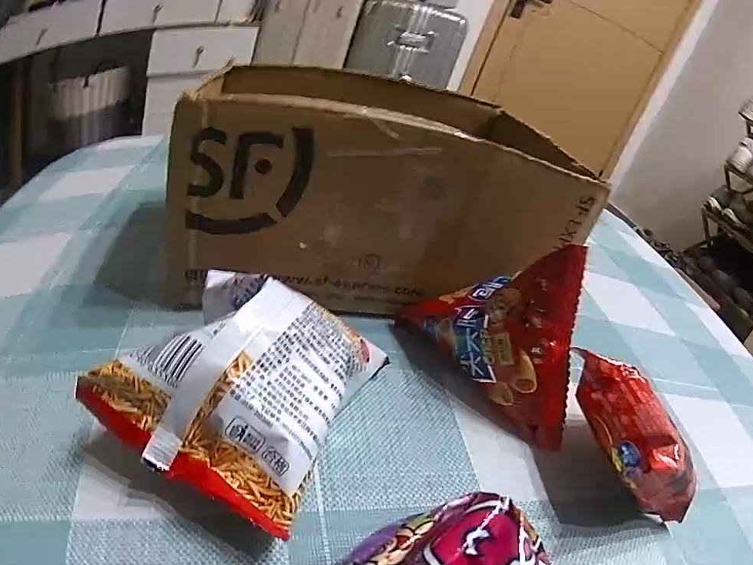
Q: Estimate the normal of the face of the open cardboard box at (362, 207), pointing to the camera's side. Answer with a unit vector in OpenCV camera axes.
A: [0.10, 0.53, -0.84]
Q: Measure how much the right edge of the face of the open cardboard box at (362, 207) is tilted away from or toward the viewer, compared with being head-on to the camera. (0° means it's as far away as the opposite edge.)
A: 4° away
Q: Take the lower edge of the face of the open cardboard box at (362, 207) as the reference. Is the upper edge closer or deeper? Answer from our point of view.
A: Closer
